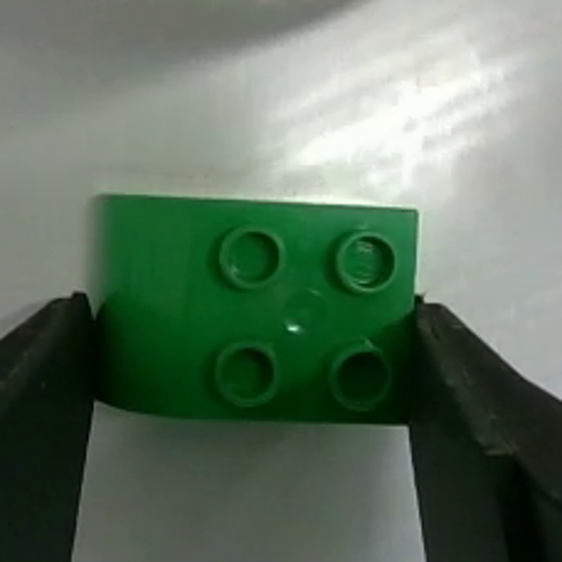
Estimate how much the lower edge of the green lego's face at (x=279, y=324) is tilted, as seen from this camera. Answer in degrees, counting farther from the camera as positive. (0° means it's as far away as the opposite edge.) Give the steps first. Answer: Normal (right, down, forward): (0.01, 0.02, -1.00)
Result: 4
